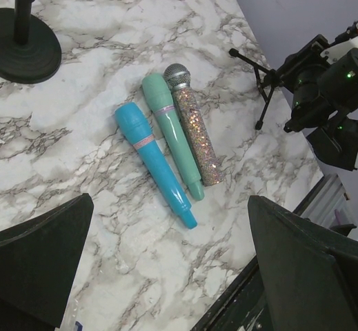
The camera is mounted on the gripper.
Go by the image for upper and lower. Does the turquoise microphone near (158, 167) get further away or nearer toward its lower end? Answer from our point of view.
further away
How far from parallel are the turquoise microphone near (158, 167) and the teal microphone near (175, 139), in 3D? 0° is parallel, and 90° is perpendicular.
8°
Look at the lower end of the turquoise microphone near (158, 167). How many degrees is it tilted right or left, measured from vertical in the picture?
right by 30°
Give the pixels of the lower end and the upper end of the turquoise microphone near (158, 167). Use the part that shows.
(193, 227) and (122, 105)
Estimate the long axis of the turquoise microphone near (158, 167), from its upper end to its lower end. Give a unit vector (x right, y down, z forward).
x=0.48, y=0.86, z=0.19
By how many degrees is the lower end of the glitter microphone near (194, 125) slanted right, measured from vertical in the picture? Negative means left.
20
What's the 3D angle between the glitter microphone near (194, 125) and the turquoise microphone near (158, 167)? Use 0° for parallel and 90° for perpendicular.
12°
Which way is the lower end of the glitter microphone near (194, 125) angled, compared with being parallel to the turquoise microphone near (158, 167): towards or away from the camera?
towards the camera
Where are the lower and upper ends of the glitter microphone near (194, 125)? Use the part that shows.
(215, 183) and (172, 64)
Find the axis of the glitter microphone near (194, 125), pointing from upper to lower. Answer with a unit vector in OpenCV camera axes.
x=0.34, y=0.94, z=0.05
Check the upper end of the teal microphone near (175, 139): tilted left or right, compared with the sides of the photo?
left
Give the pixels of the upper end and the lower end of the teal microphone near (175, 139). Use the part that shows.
(149, 75) and (200, 199)
